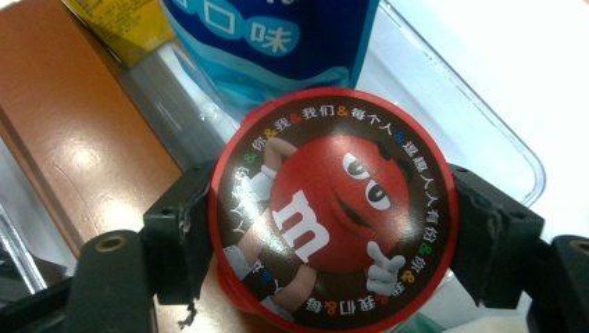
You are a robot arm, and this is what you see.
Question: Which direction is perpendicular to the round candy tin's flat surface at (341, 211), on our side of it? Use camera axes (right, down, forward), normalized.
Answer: [0.00, -0.13, -0.99]

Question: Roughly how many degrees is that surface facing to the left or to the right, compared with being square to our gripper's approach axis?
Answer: left by 1°

